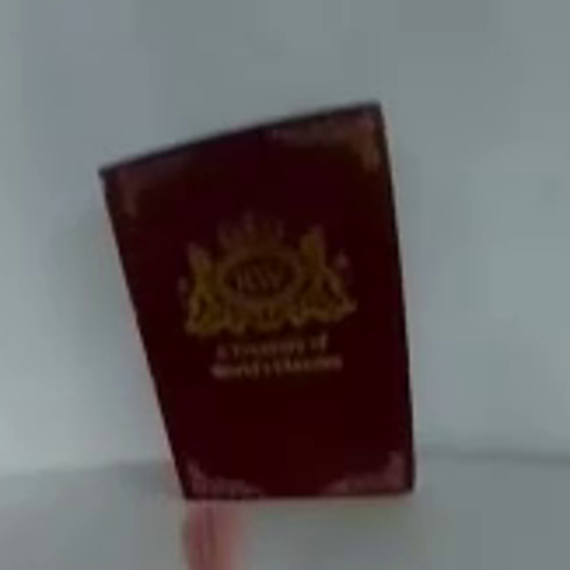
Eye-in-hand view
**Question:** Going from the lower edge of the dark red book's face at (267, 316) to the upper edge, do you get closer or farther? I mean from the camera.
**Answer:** Closer

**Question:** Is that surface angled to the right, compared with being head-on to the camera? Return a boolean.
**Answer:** False

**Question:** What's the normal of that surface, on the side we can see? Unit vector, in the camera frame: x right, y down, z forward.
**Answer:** [-0.19, 0.18, -0.97]

